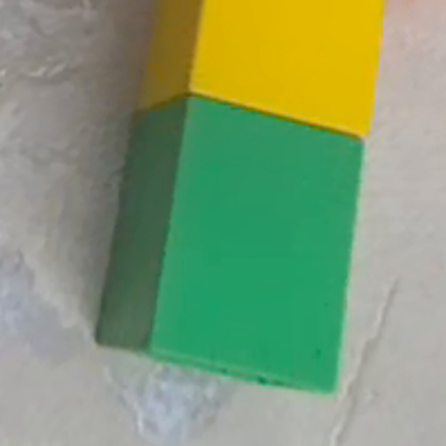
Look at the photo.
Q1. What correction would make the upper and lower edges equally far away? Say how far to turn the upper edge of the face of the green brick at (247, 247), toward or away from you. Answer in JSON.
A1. {"turn": "toward", "degrees": 2}

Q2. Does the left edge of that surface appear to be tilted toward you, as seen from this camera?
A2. Yes

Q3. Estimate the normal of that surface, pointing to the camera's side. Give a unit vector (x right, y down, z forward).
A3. [0.28, -0.04, -0.96]

